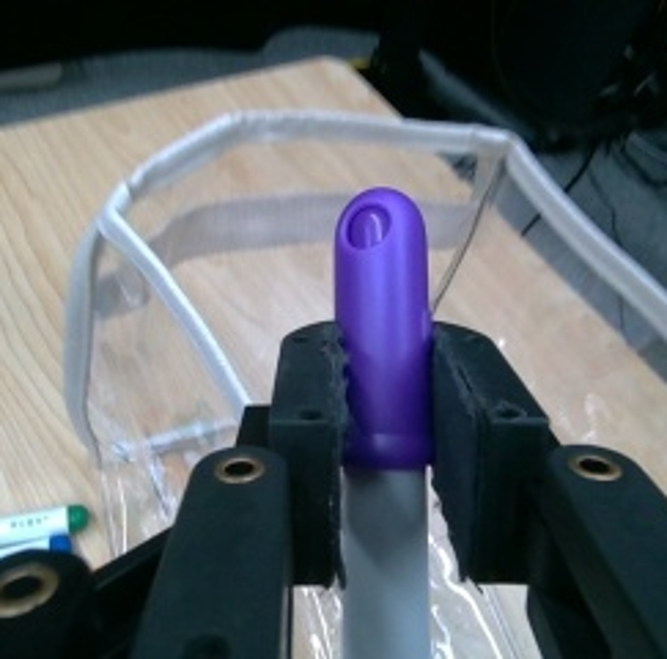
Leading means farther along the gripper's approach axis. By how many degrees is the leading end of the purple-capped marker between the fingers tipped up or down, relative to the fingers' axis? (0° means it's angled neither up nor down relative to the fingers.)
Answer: Up by 58°
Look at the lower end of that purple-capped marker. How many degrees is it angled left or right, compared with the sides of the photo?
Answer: Right by 2°
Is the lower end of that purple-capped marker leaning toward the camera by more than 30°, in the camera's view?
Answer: No
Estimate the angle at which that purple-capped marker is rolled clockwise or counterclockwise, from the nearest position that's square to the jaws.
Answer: Counterclockwise by 1°
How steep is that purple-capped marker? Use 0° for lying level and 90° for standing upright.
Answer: 20°
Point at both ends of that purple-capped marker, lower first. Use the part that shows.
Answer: column 391, row 469 and column 381, row 187
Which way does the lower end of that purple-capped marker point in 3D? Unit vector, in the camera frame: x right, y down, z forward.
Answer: [0.02, 0.97, -0.24]
